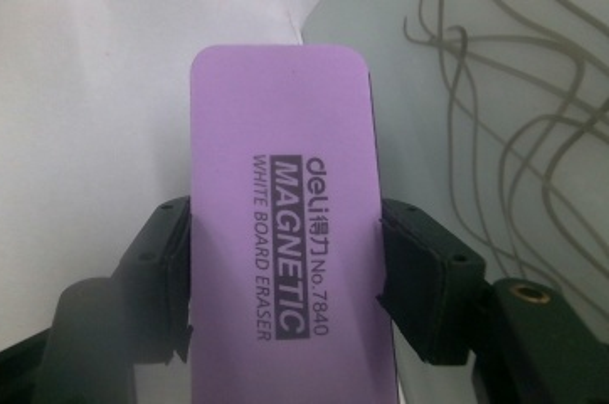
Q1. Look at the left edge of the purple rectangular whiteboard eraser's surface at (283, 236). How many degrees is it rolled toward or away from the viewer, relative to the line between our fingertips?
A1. toward by 2°

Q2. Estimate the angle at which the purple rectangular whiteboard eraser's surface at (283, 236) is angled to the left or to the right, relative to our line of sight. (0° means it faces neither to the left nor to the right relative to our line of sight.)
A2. right by 7°

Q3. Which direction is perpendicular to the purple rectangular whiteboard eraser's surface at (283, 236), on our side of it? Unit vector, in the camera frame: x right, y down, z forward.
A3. (0.18, -0.18, -0.97)

